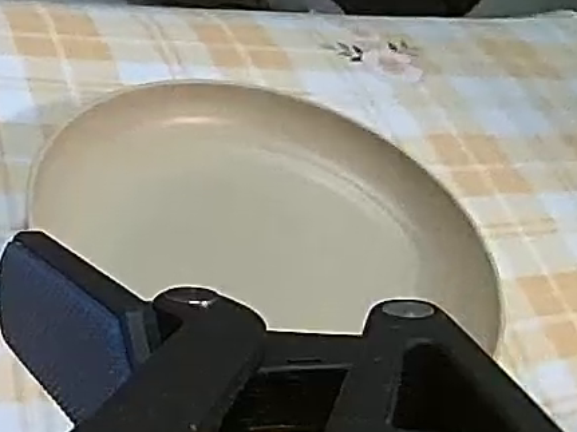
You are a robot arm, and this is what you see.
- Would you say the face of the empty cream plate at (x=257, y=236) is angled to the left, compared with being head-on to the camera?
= no
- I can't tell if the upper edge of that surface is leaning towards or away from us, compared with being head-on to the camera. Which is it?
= away
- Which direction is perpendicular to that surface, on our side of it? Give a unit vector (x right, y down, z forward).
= [0.35, -0.70, -0.62]
